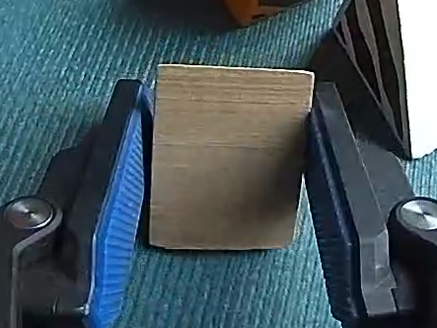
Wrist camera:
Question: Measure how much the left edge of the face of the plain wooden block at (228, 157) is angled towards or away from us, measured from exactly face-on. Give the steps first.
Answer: Normal (right, down, forward): (0.04, 0.41, -0.91)
Result: Towards us by 4 degrees

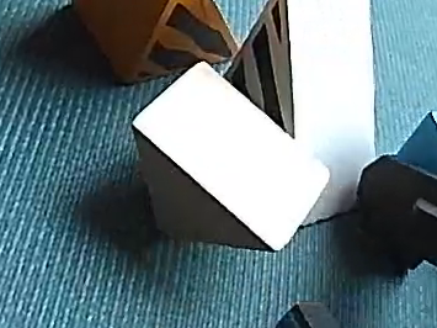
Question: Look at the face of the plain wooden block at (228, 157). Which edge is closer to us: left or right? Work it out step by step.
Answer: Normal (right, down, forward): (0.36, -0.44, -0.82)
Result: The left edge

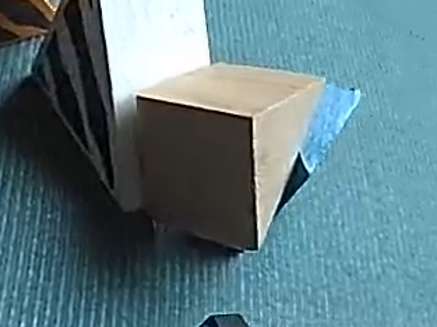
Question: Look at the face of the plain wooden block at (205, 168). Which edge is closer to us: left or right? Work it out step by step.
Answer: Normal (right, down, forward): (-0.59, 0.35, -0.73)
Result: The right edge

